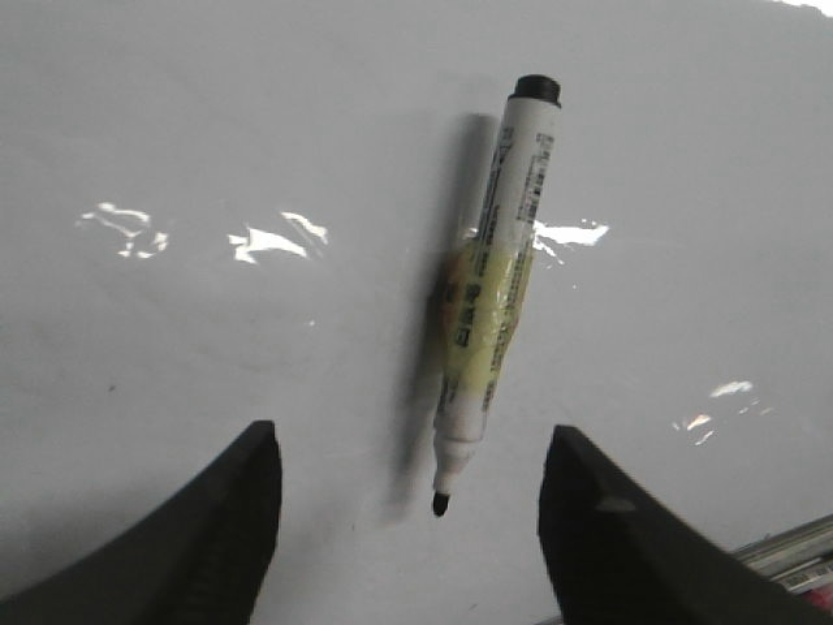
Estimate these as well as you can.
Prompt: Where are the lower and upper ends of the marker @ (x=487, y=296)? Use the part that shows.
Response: (x=435, y=515) and (x=539, y=75)

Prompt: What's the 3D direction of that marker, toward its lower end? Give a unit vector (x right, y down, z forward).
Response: [-0.22, 0.97, 0.11]

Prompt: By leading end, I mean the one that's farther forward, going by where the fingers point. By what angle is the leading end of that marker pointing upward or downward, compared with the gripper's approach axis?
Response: 74° upward

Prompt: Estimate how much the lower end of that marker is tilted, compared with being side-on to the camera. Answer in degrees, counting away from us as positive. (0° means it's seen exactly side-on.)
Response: 4

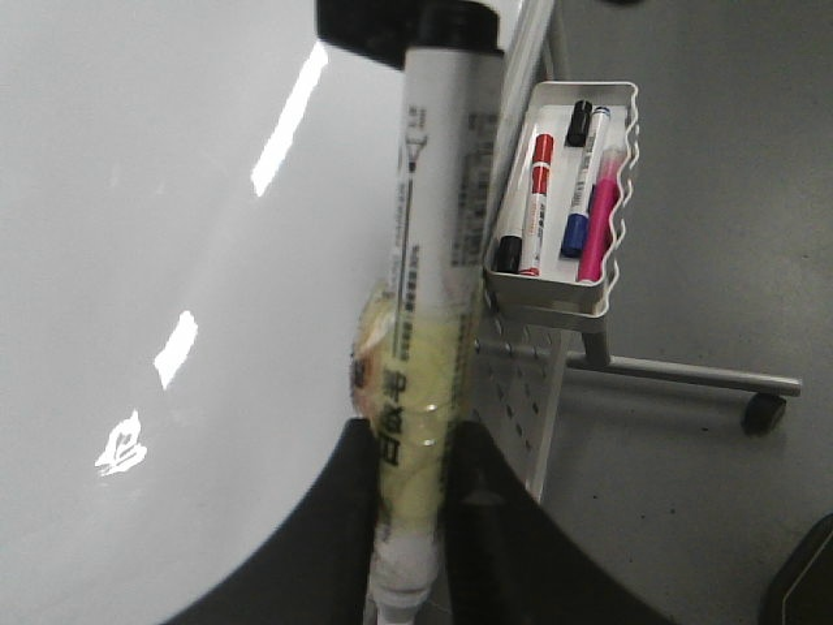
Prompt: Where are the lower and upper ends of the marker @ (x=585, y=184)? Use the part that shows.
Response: (x=568, y=257) and (x=602, y=107)

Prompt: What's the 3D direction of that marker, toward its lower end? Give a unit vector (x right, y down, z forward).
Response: [-0.29, 0.87, -0.40]

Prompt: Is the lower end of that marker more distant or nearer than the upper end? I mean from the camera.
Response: Nearer

